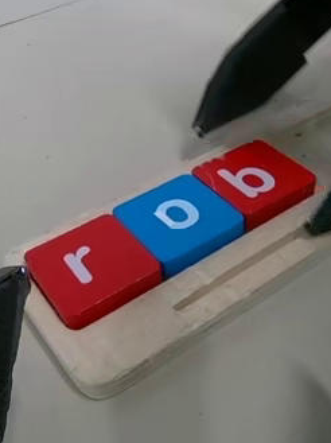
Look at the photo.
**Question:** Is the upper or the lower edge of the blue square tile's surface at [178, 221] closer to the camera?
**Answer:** The lower edge.

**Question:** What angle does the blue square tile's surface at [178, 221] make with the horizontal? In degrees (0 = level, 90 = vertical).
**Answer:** 2 deg.

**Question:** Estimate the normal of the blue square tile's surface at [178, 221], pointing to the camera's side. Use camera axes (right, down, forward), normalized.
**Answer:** x=-0.05, y=-0.74, z=-0.67

